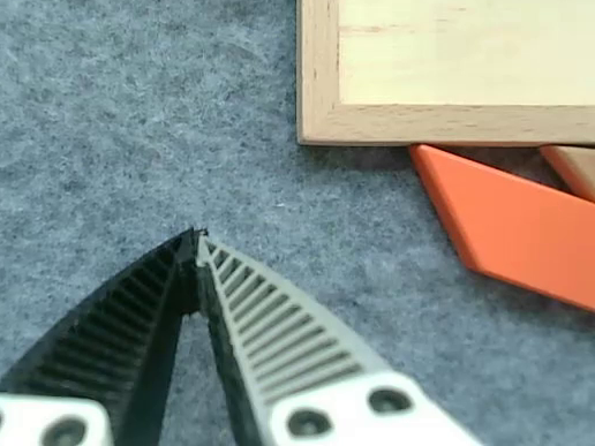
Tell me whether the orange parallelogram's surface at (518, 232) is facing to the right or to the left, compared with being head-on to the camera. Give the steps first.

Normal (right, down, forward): x=0.11, y=0.05, z=-0.99
Result: right

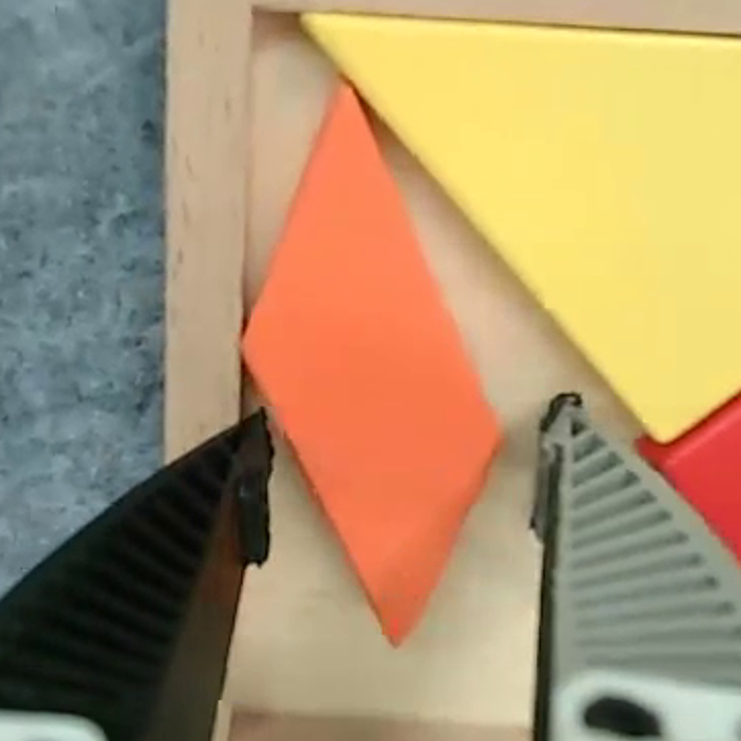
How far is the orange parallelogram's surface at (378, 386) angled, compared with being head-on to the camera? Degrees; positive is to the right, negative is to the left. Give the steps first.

Normal (right, down, forward): x=0.12, y=0.34, z=-0.93
Result: 8

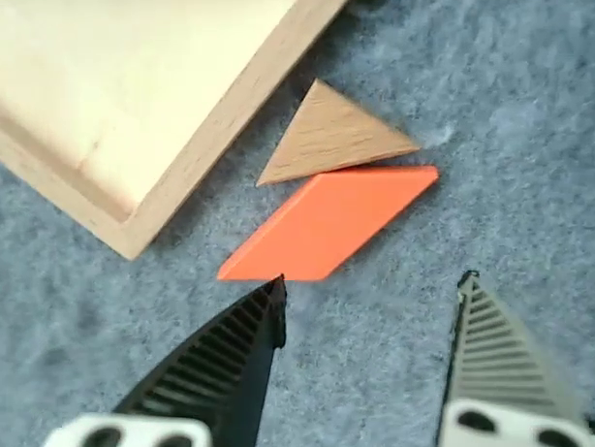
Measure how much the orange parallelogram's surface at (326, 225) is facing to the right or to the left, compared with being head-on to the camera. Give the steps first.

Normal (right, down, forward): x=-0.09, y=0.41, z=-0.91
Result: 2 degrees left

